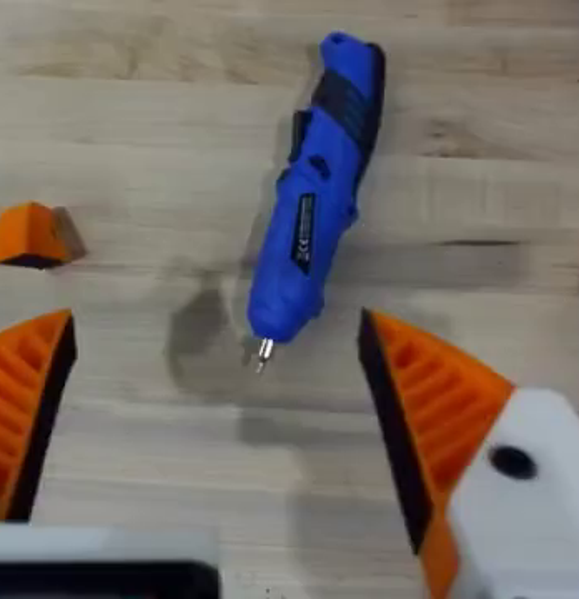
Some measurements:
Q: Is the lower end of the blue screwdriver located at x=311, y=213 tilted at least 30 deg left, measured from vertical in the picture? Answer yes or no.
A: no
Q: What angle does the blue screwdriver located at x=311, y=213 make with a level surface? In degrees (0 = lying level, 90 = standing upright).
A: 2 deg
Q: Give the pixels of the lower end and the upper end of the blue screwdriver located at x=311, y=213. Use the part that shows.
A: x=257, y=371 and x=369, y=39
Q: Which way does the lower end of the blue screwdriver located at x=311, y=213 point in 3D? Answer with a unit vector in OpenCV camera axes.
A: [-0.32, 0.95, -0.05]
